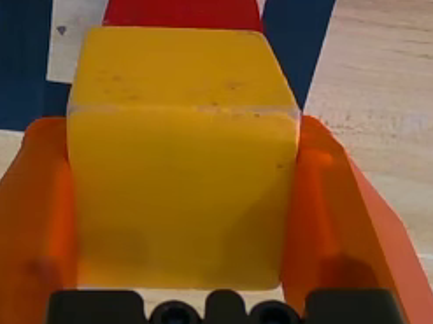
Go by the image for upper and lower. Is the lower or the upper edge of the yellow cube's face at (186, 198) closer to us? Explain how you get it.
Normal (right, down, forward): (0.09, 0.53, -0.84)
Result: Upper.

